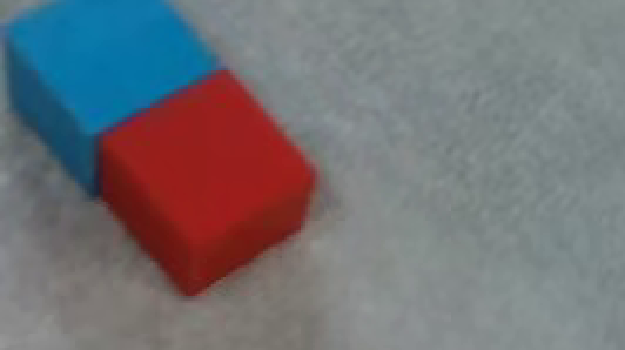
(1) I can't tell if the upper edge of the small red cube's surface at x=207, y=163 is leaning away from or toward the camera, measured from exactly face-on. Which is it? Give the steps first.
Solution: Normal (right, down, forward): x=0.10, y=-0.41, z=-0.91
Result: away from the camera
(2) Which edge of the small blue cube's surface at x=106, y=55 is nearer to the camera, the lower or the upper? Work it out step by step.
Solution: Normal (right, down, forward): x=0.08, y=-0.42, z=-0.90
Result: the lower edge
